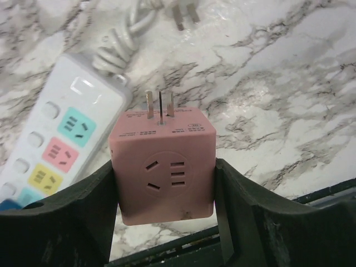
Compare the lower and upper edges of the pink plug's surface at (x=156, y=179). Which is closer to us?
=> upper
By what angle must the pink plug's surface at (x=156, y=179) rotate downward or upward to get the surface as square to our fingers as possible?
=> turn it down by 29 degrees
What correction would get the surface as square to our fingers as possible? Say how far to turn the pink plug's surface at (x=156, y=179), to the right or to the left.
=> turn it left by 7 degrees
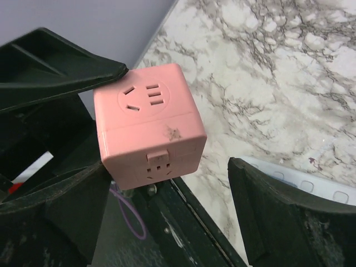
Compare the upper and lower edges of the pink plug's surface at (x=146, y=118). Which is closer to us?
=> lower
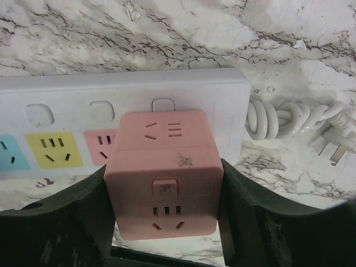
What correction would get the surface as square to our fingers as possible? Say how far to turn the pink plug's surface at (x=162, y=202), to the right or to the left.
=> turn it left by 5 degrees
